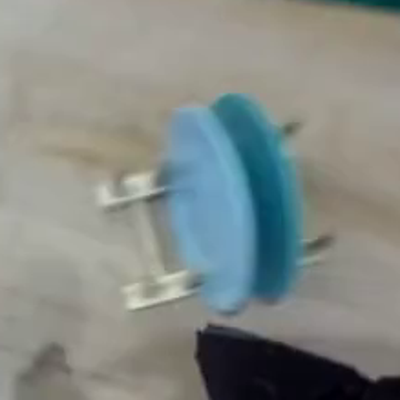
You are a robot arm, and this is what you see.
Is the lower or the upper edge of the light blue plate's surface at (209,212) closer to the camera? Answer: Upper.
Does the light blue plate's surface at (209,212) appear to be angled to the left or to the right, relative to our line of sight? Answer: Left.
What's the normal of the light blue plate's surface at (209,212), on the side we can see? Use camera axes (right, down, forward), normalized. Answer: x=-0.92, y=0.20, z=-0.33
